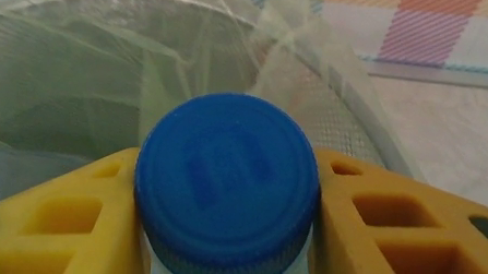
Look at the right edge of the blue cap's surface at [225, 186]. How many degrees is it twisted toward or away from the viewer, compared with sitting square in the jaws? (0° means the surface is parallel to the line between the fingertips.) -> 0°
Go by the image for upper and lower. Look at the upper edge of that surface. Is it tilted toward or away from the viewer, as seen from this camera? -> Away from the viewer
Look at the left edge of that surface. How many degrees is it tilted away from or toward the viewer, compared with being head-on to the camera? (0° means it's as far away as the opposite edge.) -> 0°
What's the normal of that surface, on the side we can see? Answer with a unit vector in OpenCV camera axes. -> [0.03, -0.45, -0.89]
